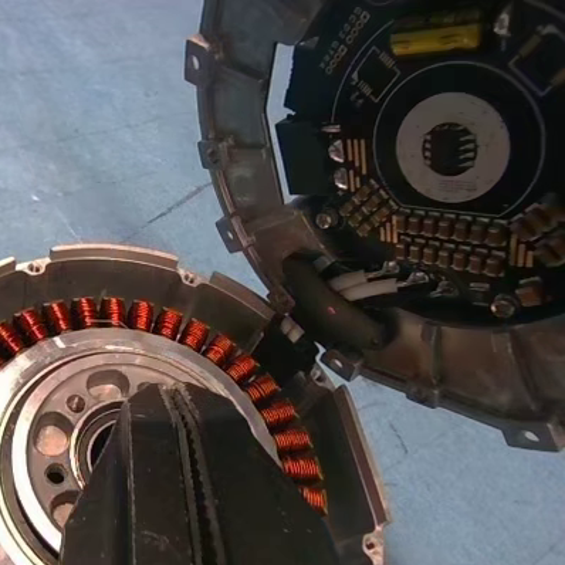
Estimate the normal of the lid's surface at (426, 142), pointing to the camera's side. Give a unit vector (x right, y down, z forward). [-0.59, 0.43, -0.68]
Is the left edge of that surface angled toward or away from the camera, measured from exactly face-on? away
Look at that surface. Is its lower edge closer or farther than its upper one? farther
